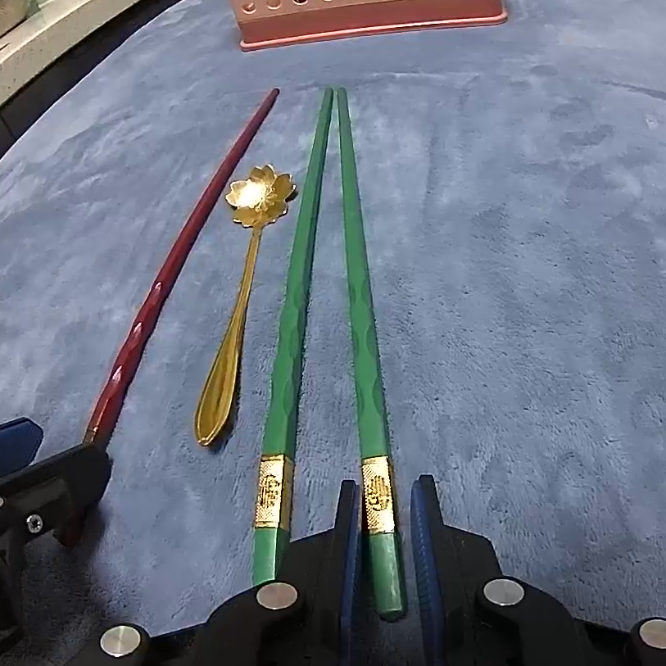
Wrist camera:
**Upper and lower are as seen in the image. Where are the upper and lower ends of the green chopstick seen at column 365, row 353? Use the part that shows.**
column 343, row 87 and column 391, row 620

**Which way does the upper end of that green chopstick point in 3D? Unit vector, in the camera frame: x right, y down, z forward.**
[-0.04, -0.79, 0.61]

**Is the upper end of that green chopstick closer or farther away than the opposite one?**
farther away

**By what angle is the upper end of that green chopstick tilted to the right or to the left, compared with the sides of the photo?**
5 degrees to the left

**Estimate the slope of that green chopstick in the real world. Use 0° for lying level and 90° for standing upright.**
1 degree

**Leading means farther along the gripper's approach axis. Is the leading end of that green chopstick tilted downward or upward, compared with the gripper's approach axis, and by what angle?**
42 degrees upward

